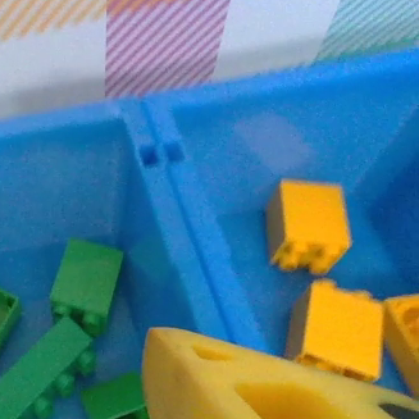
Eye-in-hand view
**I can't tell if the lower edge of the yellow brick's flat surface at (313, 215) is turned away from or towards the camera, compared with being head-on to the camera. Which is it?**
Towards.

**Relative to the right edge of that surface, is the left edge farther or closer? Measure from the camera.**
Closer.

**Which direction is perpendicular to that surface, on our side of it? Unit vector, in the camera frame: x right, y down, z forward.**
[0.18, -0.50, -0.85]

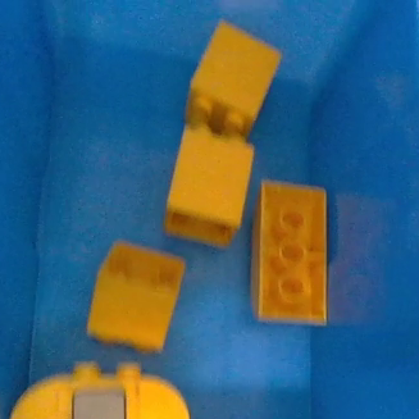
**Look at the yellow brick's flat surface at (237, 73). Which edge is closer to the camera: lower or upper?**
Lower.

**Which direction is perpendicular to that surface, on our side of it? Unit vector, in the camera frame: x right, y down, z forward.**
[0.13, -0.33, -0.94]

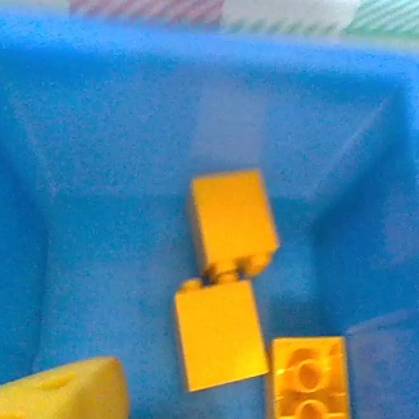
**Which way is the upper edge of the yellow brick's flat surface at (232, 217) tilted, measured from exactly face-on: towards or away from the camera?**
Away.

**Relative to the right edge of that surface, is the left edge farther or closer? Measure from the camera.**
Closer.

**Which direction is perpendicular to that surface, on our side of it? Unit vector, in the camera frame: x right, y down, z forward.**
[0.10, -0.32, -0.94]

